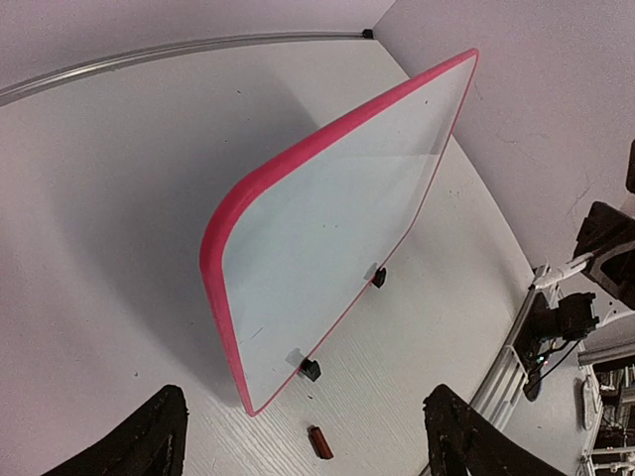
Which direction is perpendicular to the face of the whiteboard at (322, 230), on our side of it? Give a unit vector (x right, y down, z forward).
x=0.80, y=0.51, z=-0.31
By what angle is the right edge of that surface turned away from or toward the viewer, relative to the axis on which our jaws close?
Away by 52°.
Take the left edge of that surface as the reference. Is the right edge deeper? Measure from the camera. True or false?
True.
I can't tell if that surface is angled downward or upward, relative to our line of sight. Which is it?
Down.
